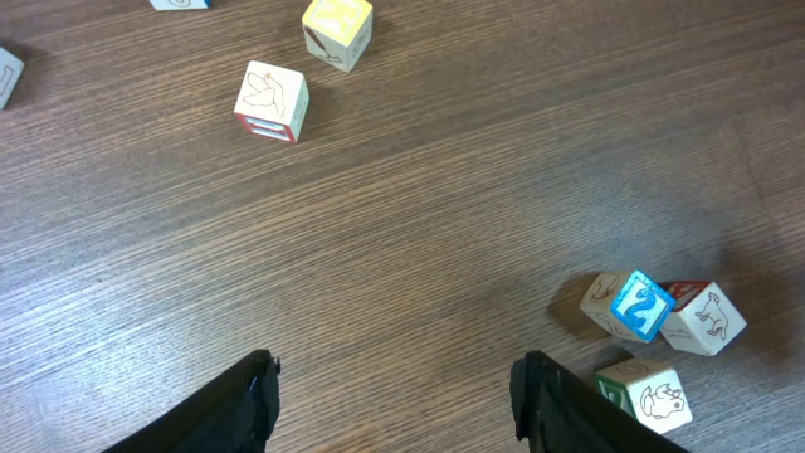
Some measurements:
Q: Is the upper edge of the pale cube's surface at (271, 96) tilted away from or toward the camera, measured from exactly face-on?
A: Away from the camera
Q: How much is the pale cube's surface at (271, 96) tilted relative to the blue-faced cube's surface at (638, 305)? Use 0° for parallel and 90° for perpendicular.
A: 1°
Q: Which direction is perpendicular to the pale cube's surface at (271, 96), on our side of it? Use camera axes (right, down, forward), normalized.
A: x=0.11, y=-0.11, z=-0.99
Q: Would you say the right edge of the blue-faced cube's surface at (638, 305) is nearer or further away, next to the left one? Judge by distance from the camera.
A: Further away
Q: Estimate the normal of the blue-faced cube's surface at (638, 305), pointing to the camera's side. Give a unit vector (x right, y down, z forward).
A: x=0.12, y=-0.13, z=-0.98
